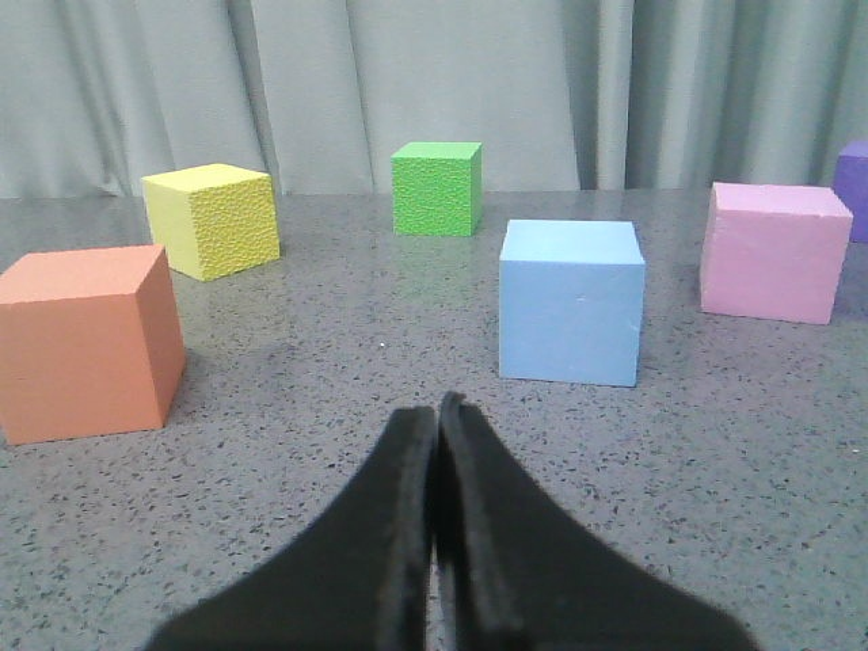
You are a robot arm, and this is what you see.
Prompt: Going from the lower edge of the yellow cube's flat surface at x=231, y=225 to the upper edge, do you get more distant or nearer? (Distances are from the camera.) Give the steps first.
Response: Normal (right, down, forward): [0.73, 0.29, -0.62]
Result: nearer

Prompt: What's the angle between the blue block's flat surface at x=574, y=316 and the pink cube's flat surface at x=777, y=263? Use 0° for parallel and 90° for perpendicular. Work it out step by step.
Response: Normal (right, down, forward): [-0.19, 0.43, -0.88]
Other normal: [-0.34, 0.41, -0.85]
Result: 9°

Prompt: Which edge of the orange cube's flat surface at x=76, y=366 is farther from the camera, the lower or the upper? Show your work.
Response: Normal (right, down, forward): [0.18, 0.43, -0.88]
Result: the lower edge

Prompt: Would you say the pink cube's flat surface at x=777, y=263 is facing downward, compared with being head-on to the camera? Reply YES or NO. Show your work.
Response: Normal (right, down, forward): [-0.34, 0.41, -0.85]
Result: YES

